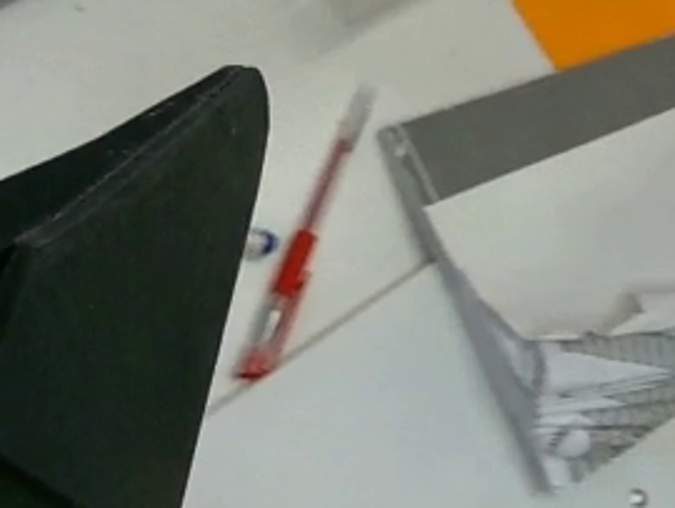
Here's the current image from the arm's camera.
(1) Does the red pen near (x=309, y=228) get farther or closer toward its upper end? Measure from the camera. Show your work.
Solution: Ends: upper (x=364, y=86); lower (x=250, y=382)
Axis, lower to upper (right, down, forward): [0.30, -0.87, 0.40]
Result: farther
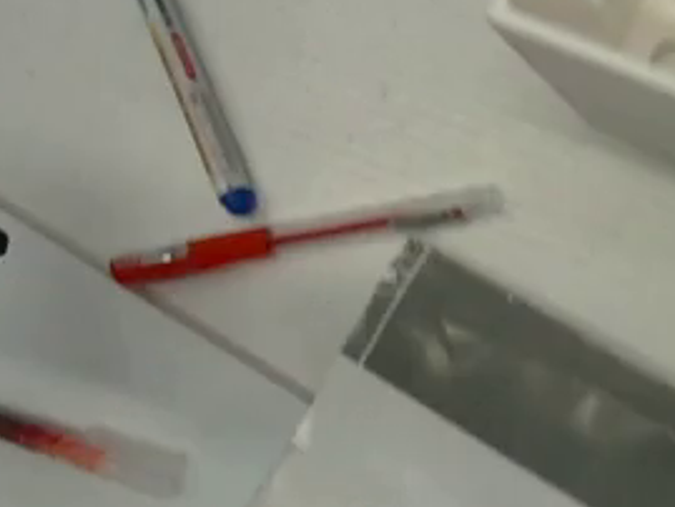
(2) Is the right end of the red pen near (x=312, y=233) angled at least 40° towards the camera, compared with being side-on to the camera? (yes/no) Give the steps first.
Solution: Ends: right (x=501, y=197); left (x=111, y=271)
Axis, left to right (right, down, forward): [0.90, -0.18, -0.40]
Result: no
